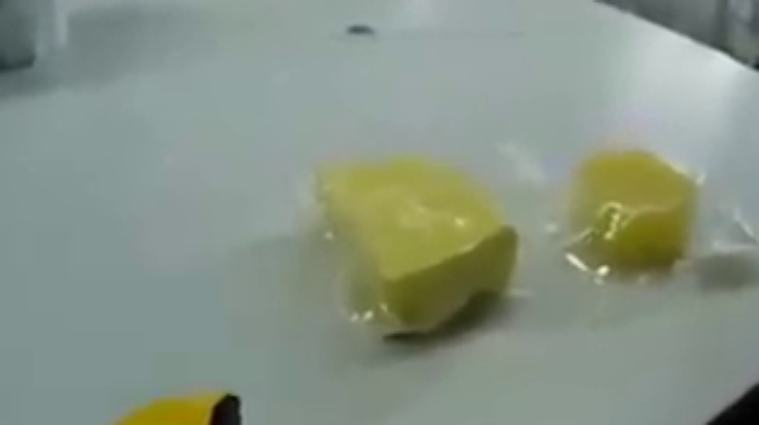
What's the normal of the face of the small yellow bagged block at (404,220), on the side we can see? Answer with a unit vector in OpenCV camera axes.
[0.03, -0.78, -0.63]

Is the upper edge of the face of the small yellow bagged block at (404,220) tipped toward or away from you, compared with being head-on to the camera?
Away from me.

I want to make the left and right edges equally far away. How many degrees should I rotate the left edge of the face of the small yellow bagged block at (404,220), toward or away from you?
Turn it away from me by 6°.

